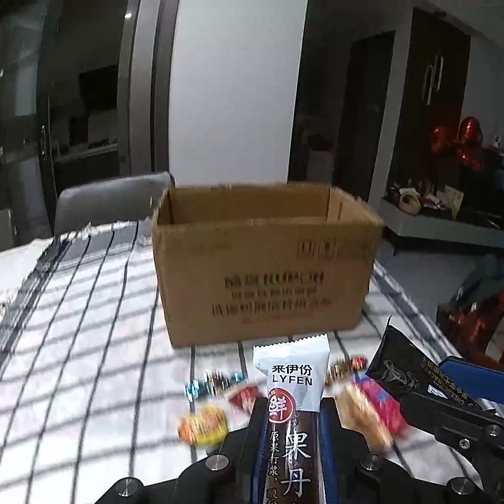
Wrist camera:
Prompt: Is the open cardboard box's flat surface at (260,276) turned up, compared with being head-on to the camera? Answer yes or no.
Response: no

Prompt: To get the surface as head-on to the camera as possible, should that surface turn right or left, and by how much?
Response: turn it left by 12 degrees

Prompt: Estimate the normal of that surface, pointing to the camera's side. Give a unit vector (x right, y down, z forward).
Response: (0.14, 0.47, -0.87)

